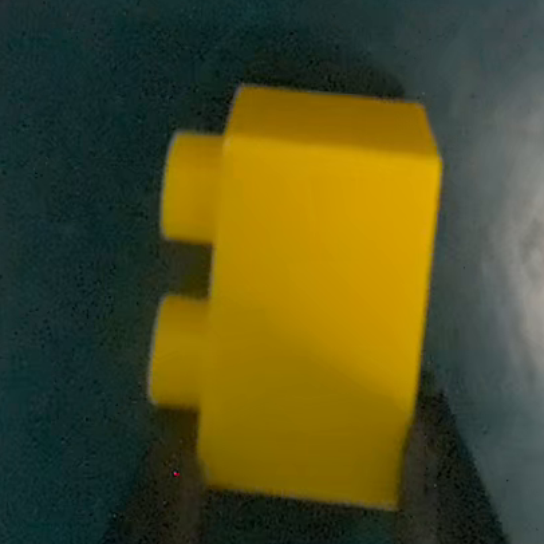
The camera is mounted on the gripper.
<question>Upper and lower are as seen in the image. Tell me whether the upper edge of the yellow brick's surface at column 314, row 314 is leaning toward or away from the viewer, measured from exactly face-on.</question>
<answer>Toward.</answer>
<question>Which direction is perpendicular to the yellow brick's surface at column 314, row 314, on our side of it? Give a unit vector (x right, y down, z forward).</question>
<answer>[-0.04, 0.40, -0.92]</answer>
